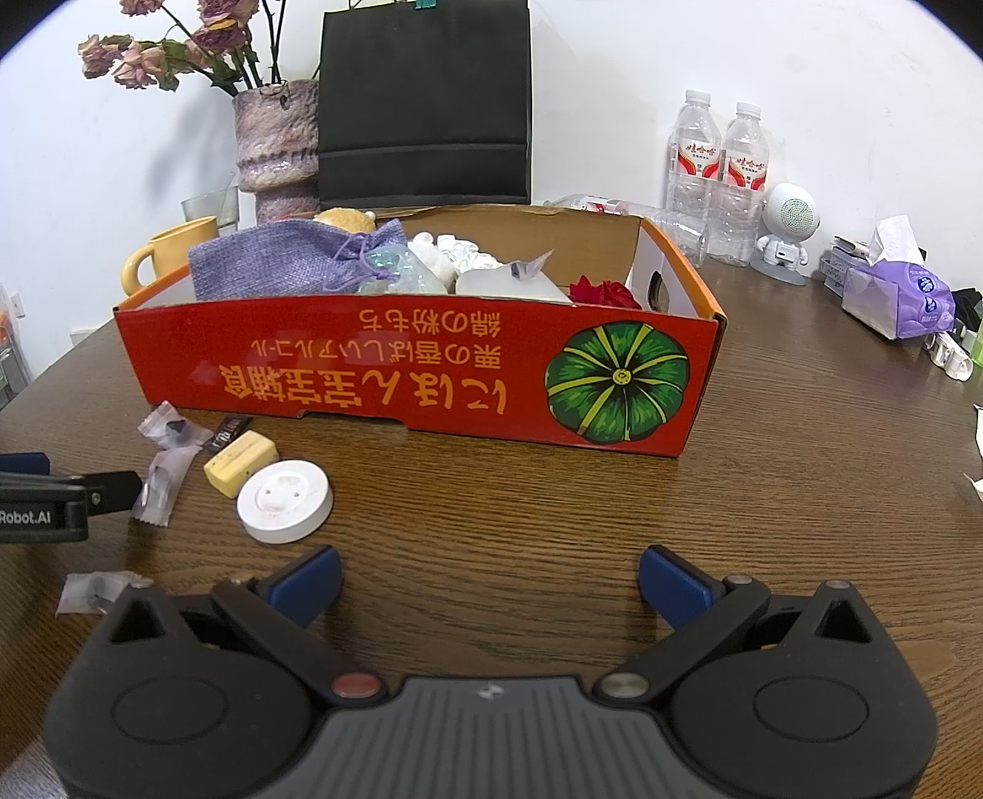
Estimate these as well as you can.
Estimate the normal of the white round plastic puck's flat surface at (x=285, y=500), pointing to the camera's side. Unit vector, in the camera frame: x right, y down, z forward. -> x=0.01, y=-0.83, z=-0.56
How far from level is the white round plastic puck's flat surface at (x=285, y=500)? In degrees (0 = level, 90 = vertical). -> 1 deg.
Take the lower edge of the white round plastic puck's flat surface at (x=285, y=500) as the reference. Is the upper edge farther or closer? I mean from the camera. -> Farther.
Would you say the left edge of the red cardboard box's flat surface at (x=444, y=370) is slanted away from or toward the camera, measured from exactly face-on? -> Away from the camera.
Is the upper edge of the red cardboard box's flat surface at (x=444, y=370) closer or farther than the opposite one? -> Closer.
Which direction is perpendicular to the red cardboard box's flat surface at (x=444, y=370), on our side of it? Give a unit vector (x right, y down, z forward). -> x=-0.16, y=0.58, z=-0.80
